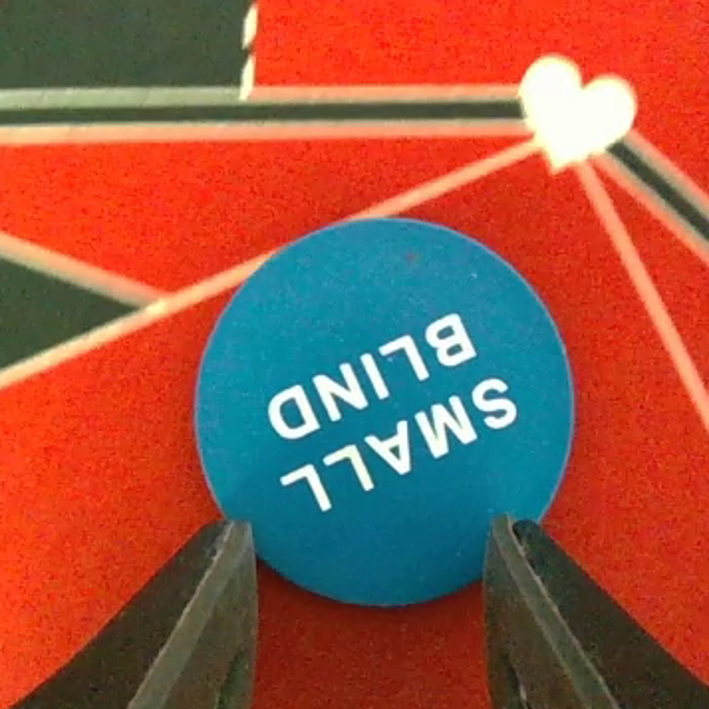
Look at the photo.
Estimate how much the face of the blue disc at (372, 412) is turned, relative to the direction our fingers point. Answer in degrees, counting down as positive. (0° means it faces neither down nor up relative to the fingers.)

-31

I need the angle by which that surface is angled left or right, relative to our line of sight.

5 degrees right

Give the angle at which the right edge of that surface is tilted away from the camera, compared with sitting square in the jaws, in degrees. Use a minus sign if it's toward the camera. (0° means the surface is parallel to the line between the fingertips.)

4

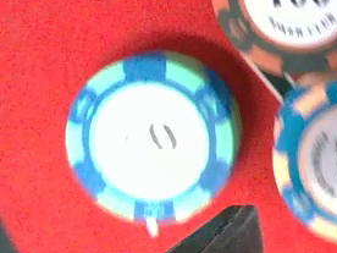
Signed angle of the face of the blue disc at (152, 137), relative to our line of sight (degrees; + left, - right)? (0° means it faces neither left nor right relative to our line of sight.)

25

